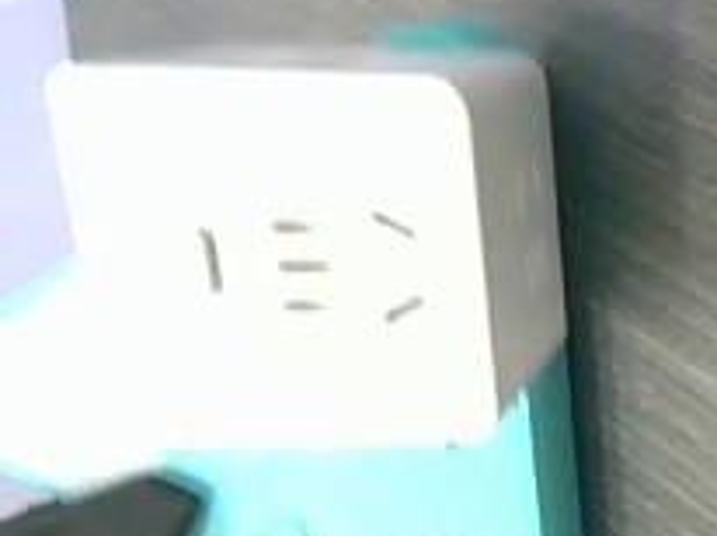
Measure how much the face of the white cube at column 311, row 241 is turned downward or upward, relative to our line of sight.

Downward by 12 deg.

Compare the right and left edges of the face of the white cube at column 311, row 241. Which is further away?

The left edge.

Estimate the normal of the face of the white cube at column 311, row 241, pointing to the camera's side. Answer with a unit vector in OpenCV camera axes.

(-0.27, 0.22, -0.94)

